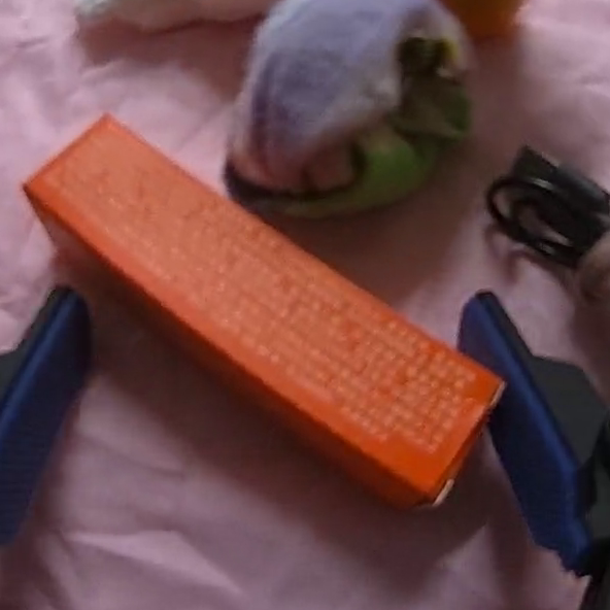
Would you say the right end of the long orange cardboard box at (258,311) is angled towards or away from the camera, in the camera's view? Towards the camera.
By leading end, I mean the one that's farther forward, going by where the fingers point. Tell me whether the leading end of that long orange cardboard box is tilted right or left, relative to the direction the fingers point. Left.
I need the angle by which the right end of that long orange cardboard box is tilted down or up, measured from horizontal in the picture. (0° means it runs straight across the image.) Down by 38°.
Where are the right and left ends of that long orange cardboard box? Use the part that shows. (469,465) and (56,143)
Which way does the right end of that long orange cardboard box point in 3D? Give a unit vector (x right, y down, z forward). x=0.78, y=0.59, z=-0.23
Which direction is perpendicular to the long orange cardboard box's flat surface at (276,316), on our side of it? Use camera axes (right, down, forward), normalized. x=0.02, y=-0.40, z=-0.91
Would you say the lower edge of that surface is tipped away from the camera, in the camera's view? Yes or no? No.
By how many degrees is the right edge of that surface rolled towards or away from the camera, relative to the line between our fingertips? Towards the camera by 1°.
